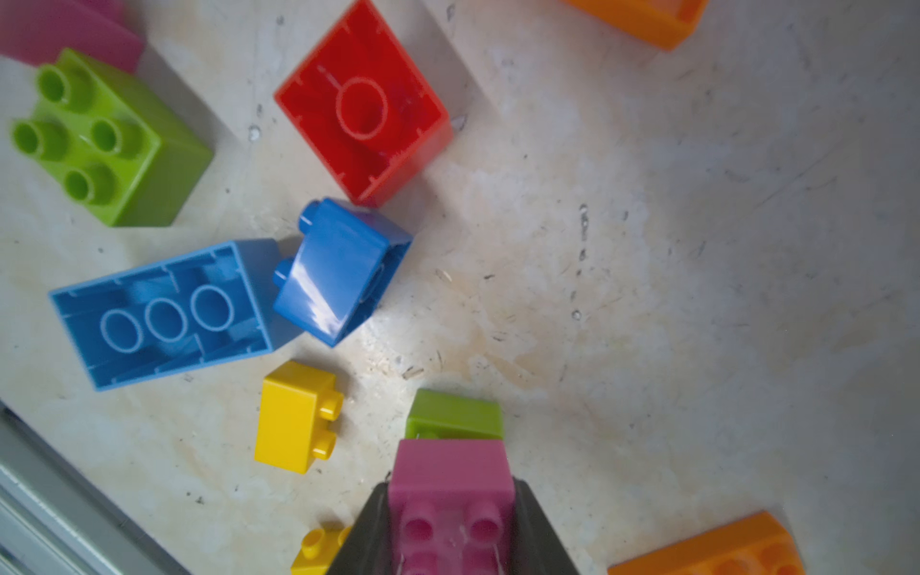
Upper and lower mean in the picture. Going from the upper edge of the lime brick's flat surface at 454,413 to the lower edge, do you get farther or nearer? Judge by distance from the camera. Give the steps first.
Normal (right, down, forward): (0.19, -0.95, -0.25)
Result: Nearer.
